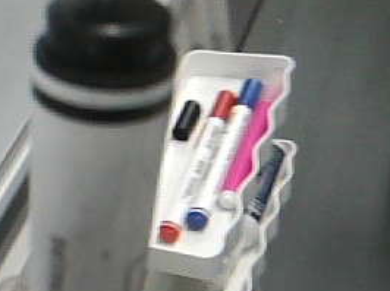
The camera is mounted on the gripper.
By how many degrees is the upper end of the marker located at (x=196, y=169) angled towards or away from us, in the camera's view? 40° away from us
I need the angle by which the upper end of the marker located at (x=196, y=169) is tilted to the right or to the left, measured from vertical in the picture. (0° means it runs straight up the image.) 24° to the right
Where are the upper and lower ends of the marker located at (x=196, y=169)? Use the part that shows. (x=231, y=92) and (x=163, y=242)
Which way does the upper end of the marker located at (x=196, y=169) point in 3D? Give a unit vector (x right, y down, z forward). [0.31, -0.69, 0.66]
